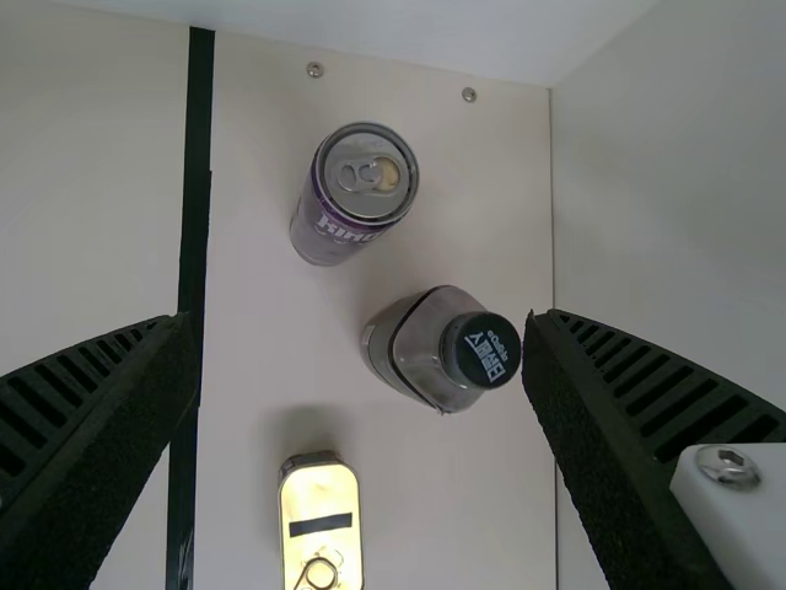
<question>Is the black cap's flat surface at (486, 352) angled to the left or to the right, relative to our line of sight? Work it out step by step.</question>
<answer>Normal (right, down, forward): x=0.26, y=-0.06, z=-0.96
Result: right</answer>
